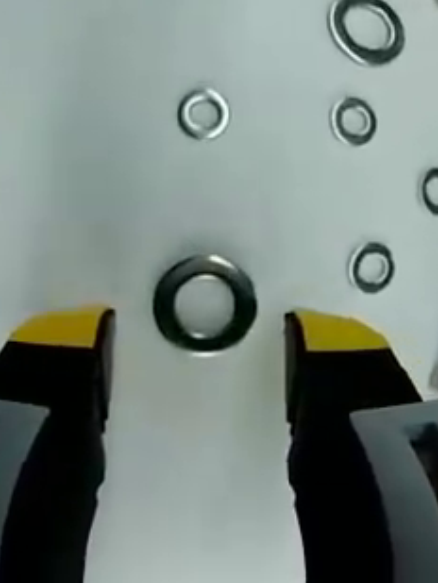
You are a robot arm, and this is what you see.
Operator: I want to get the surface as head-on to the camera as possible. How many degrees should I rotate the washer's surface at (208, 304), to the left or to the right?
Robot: Turn it to the left by 1°
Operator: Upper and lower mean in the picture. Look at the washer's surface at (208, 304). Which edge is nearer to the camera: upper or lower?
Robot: The upper edge
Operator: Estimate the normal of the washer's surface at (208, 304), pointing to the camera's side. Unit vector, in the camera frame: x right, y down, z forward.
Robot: x=0.03, y=0.14, z=-0.99
